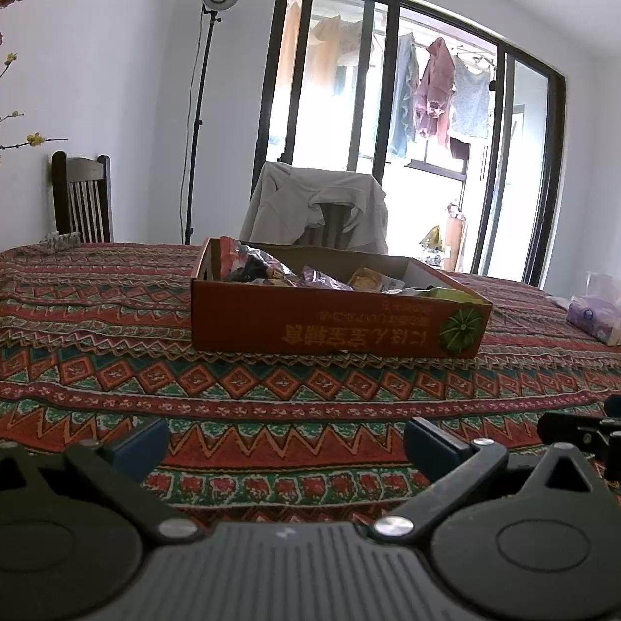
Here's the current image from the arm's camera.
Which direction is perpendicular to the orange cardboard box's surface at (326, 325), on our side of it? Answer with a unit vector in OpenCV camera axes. x=0.19, y=0.40, z=-0.90
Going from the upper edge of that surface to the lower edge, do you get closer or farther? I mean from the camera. Farther
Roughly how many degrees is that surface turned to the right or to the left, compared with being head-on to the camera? Right by 15 degrees
